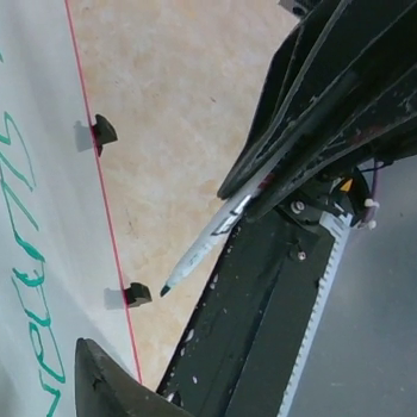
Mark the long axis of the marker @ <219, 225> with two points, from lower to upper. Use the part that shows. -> <160, 295> and <284, 147>
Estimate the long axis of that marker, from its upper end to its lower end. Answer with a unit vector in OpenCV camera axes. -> x=-0.59, y=0.78, z=0.18
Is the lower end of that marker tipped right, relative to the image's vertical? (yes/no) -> no
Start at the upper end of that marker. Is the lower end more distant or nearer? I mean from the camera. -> more distant
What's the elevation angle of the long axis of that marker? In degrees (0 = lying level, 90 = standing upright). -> 52°
